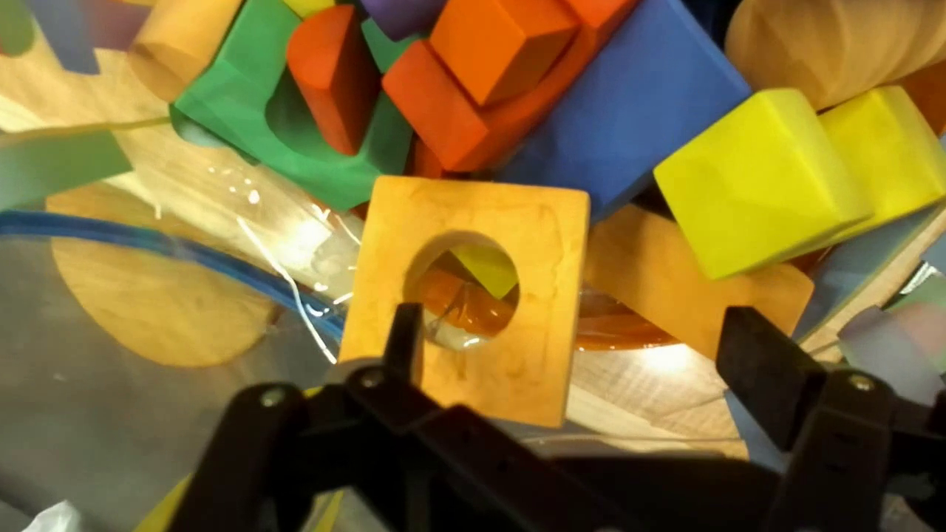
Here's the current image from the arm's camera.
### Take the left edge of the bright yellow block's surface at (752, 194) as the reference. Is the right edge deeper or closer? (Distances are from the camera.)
closer

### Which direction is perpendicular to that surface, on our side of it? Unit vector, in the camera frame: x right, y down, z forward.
(-0.78, 0.16, -0.60)

